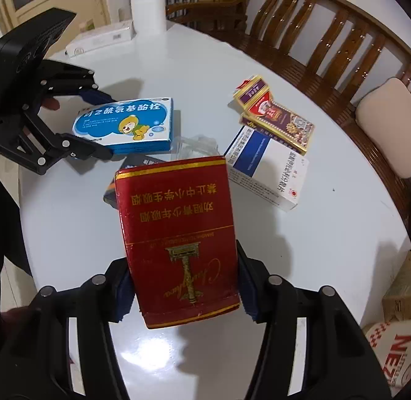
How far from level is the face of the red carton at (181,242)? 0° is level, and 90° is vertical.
24°.
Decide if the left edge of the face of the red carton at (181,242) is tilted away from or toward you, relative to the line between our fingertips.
Toward me.
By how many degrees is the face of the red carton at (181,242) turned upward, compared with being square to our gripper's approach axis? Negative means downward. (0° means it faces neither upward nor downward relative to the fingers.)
16
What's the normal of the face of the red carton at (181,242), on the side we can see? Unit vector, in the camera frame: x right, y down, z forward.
[0.23, -0.01, -0.97]
